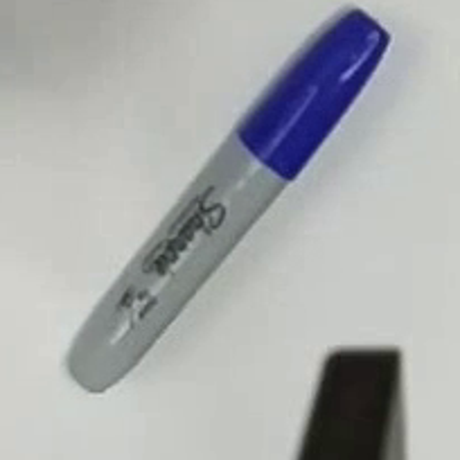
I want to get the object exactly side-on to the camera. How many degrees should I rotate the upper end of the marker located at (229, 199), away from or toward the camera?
Turn it away from the camera by 17°
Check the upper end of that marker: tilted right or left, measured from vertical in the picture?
Right
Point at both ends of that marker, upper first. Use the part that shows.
(377, 21) and (76, 383)
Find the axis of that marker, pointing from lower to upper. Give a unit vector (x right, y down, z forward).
[0.60, -0.74, -0.30]
